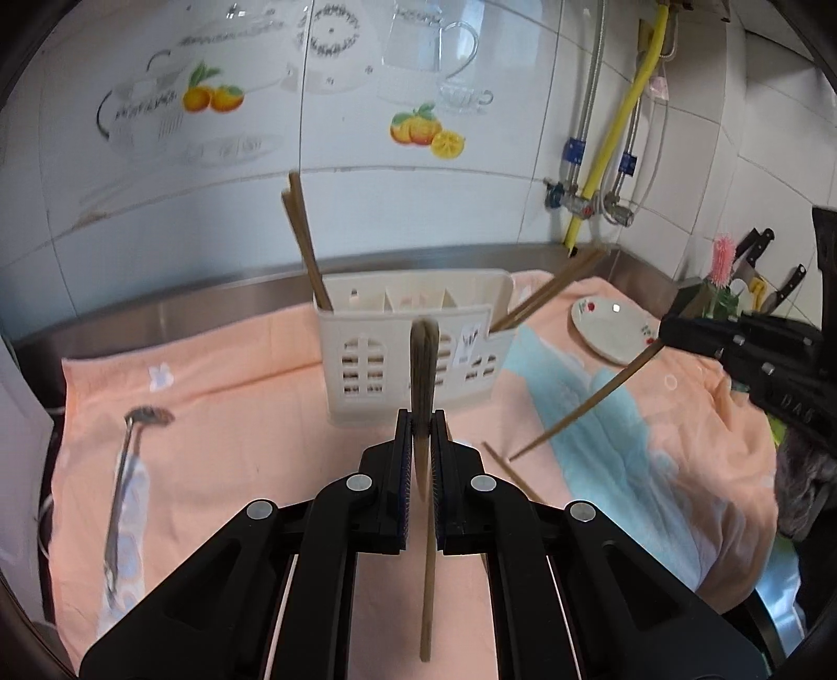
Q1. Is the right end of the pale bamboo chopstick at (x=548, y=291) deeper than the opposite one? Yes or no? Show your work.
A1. Ends: right (x=602, y=245); left (x=492, y=335)
Axis, left to right (right, down, forward): [0.36, -0.42, -0.83]
Result: no

